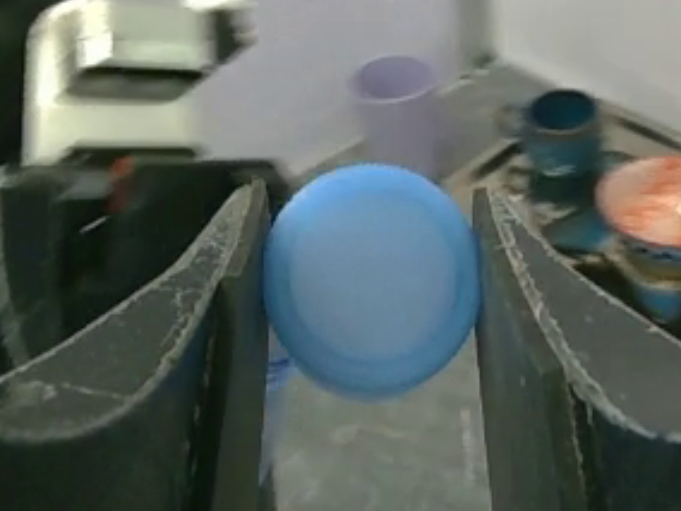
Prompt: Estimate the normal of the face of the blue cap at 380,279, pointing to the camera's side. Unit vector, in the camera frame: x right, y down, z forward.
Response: x=0.05, y=-0.19, z=-0.98

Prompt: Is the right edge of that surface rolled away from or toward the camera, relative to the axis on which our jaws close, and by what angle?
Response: Away by 5°.

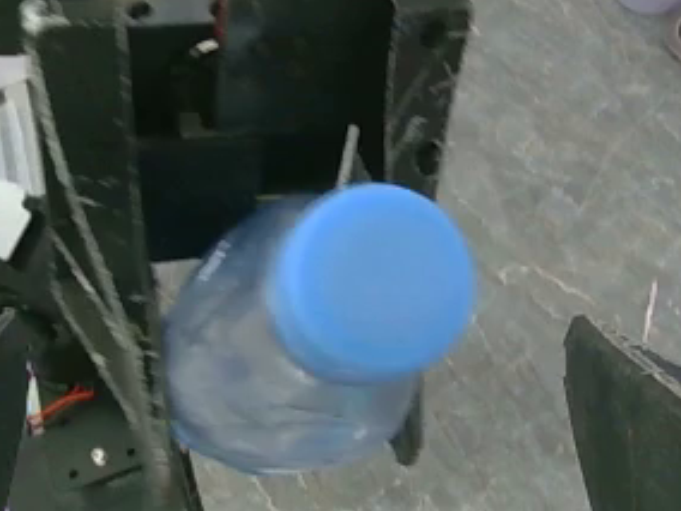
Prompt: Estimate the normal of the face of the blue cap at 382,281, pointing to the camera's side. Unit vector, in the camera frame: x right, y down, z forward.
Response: x=0.19, y=-0.15, z=-0.97

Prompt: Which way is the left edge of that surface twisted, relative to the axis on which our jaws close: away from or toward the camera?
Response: Toward.

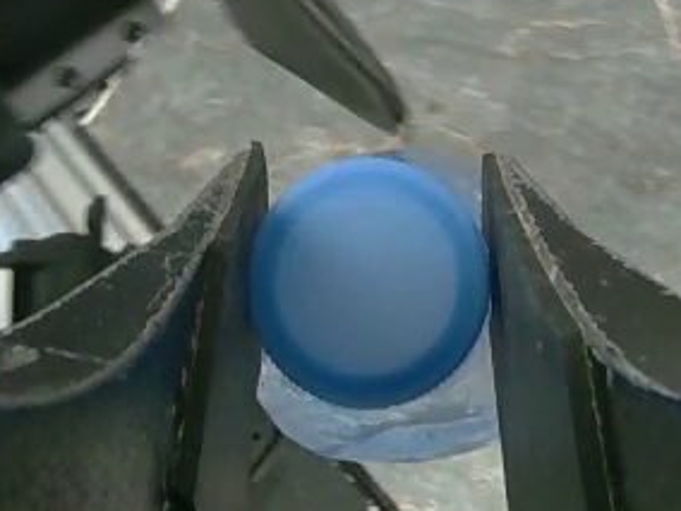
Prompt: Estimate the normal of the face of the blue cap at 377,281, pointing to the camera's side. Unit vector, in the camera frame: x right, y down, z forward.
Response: x=-0.09, y=-0.14, z=-0.99

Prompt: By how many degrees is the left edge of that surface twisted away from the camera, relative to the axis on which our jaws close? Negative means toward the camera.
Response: 2

